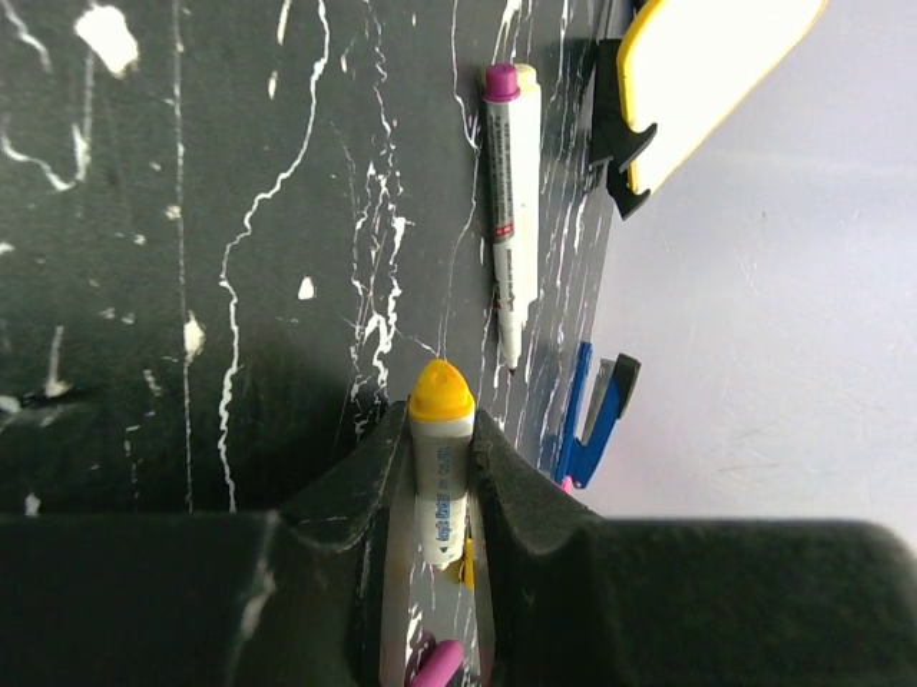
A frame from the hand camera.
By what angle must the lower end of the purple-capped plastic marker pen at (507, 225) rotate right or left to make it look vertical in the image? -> Turn it left by 2 deg.
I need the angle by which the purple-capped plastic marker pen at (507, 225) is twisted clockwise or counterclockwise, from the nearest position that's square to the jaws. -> Counterclockwise by 6 deg.
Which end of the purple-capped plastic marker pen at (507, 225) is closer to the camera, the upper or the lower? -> The upper end.
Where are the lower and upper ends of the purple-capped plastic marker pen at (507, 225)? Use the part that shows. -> (512, 371) and (501, 64)
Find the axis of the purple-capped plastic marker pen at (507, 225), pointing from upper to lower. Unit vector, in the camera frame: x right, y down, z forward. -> (0.09, 0.68, 0.73)
